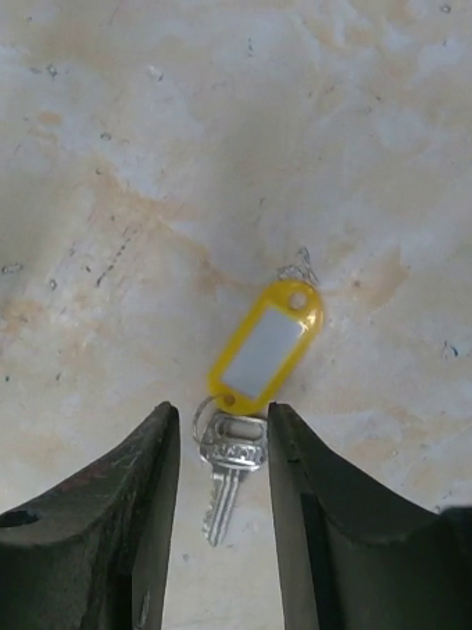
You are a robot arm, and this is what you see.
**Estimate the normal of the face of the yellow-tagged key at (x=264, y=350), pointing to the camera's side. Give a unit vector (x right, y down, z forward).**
(0.01, 0.25, -0.97)

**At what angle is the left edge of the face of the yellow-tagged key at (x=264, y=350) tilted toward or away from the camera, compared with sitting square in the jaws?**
0°.

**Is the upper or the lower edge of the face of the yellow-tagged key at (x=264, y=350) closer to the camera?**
Upper.

